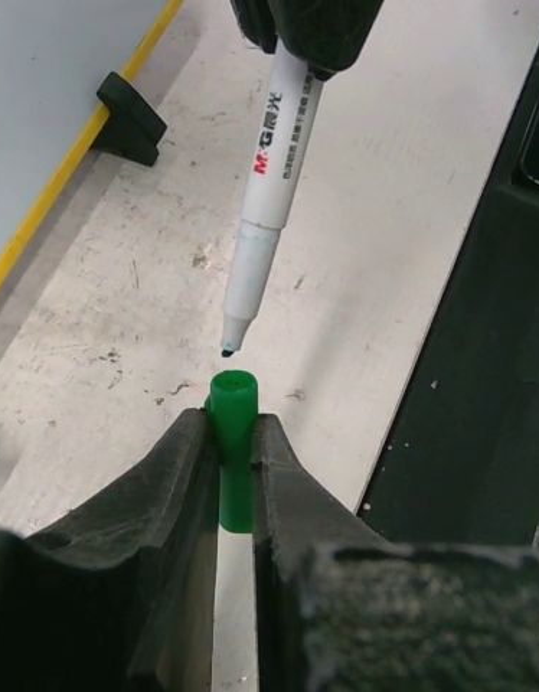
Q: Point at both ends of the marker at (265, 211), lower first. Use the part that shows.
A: (229, 358) and (304, 49)
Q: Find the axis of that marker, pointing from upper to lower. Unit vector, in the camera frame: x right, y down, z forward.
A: x=-0.24, y=0.87, z=0.43
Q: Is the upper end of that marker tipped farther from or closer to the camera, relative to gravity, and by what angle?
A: 38 deg farther
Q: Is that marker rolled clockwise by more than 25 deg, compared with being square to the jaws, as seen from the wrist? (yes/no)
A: No
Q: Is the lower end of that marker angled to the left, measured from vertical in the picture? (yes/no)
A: Yes
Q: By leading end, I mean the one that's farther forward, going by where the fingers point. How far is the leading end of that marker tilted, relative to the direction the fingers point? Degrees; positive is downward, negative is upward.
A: -66
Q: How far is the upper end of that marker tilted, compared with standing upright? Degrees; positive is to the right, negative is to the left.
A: 2
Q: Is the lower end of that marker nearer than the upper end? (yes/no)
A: No
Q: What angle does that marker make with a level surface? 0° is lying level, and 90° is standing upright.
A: 52 deg
